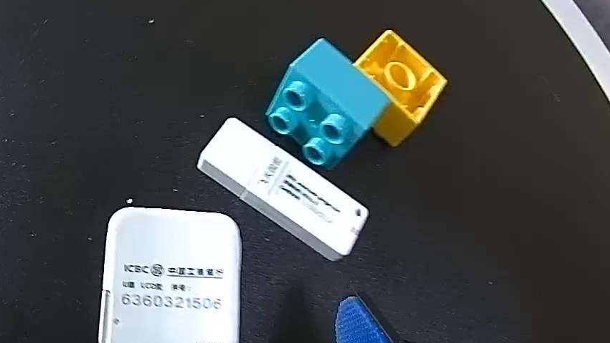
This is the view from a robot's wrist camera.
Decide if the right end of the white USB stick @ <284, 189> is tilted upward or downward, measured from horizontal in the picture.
downward
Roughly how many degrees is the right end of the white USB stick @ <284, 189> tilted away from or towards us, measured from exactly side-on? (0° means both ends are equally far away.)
3° away from us
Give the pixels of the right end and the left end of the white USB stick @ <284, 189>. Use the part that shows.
<355, 243> and <212, 136>
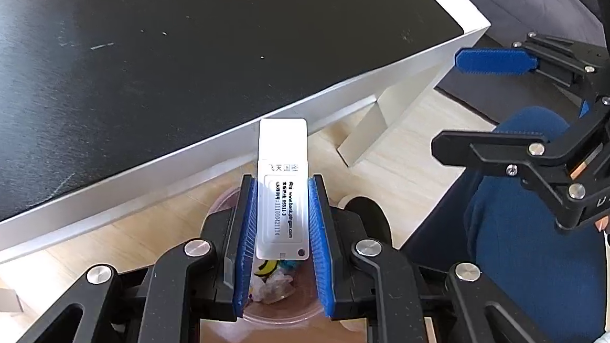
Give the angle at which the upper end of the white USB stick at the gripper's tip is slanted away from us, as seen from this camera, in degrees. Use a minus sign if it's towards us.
10
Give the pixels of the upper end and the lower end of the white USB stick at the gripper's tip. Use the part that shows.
<280, 119> and <285, 260>
